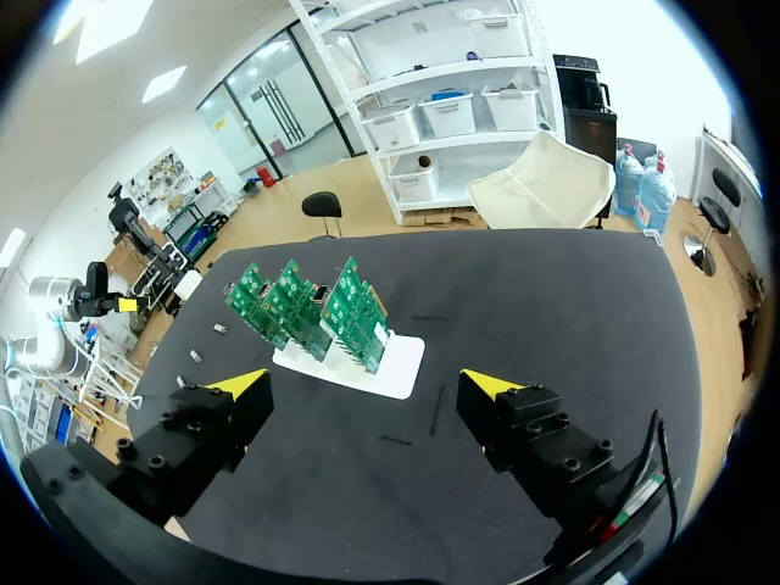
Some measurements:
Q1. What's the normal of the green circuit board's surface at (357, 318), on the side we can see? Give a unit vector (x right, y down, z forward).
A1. [0.90, 0.06, -0.44]

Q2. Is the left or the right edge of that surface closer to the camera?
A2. Left

